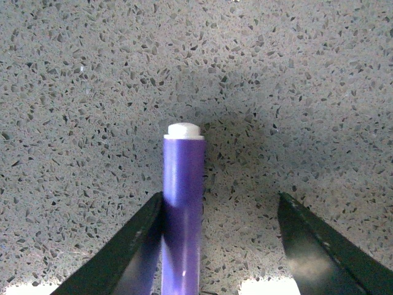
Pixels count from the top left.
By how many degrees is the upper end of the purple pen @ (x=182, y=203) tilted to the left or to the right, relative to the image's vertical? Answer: 2 degrees right
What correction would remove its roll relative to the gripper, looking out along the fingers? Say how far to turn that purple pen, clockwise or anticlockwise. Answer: Turn it 1 degree anticlockwise
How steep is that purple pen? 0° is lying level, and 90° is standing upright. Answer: 2 degrees
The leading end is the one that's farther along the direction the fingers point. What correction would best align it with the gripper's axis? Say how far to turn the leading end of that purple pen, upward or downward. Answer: Turn it 66 degrees down
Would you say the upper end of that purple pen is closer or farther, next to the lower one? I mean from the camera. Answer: Closer
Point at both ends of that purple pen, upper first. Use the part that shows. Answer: (x=185, y=123) and (x=179, y=294)
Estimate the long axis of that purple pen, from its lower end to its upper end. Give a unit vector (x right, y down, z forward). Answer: x=0.04, y=-1.00, z=-0.08
